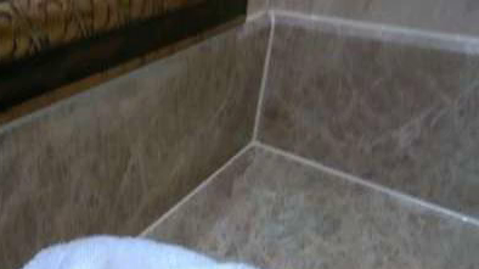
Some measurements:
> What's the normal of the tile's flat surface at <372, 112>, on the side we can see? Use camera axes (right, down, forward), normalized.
x=-0.40, y=0.19, z=-0.90
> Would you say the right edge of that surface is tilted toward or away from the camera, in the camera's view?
Toward.
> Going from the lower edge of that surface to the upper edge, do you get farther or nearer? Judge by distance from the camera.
Nearer.
